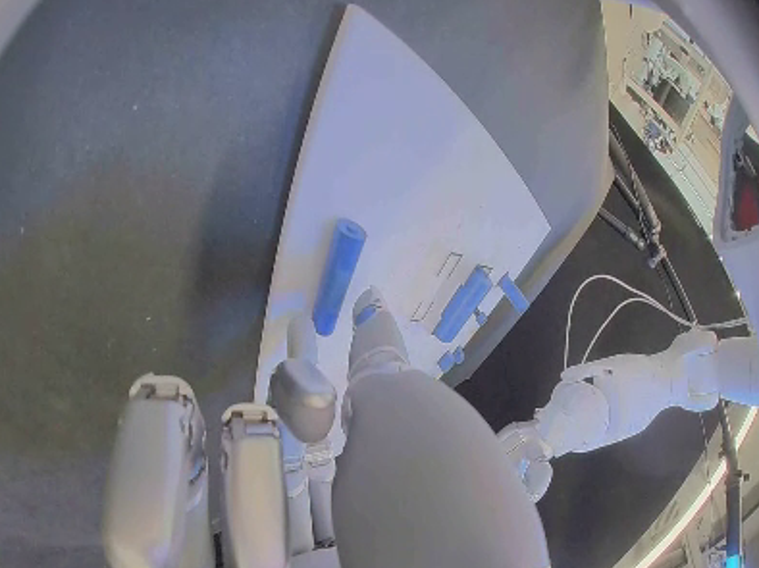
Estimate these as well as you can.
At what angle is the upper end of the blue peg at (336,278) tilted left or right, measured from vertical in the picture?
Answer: 18° right
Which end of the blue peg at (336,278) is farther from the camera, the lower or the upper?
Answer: lower
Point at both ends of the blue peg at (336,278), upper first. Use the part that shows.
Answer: (354,222) and (318,334)
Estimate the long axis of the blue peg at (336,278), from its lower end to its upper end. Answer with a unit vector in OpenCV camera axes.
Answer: (0.42, -0.77, -0.48)
